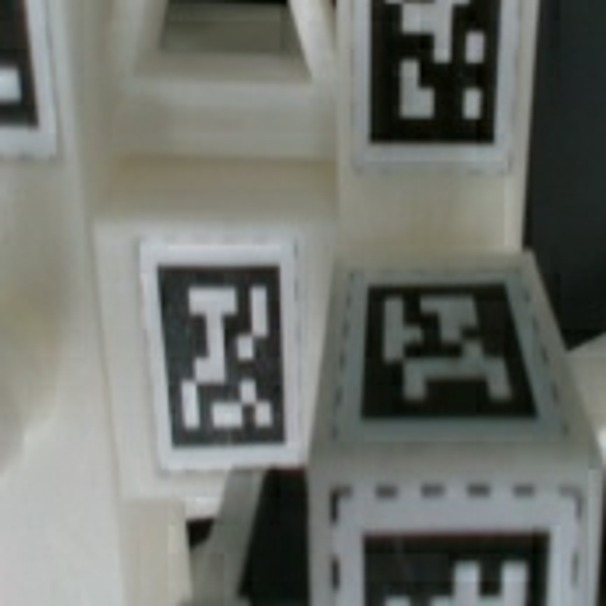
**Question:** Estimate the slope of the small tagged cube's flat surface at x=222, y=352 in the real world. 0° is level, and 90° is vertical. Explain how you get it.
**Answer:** Normal (right, down, forward): (-0.10, 0.46, -0.88)
Up: (-0.12, 0.48, -0.87)
Result: 2 degrees.

